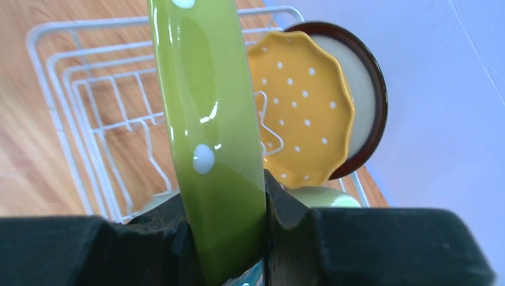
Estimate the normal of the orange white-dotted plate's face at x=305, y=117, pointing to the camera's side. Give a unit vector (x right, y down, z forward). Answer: [-0.73, 0.23, -0.64]
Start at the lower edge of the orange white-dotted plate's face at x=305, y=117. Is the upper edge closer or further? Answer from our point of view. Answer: closer
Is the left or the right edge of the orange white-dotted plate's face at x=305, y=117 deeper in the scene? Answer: left
